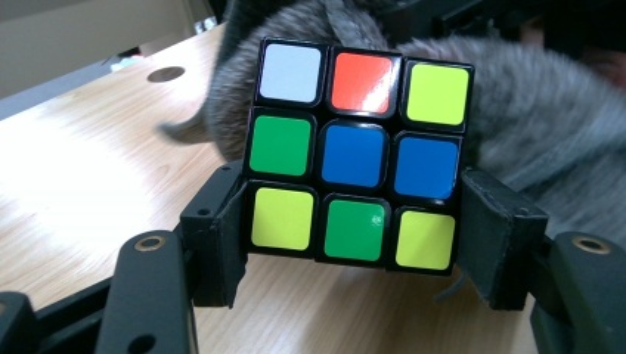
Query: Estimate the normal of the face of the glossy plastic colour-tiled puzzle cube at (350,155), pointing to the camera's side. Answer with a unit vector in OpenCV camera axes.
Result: (-0.07, -0.08, -0.99)
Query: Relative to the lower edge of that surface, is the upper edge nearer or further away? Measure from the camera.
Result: further away
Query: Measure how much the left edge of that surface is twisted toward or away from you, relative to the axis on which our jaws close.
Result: 4° away
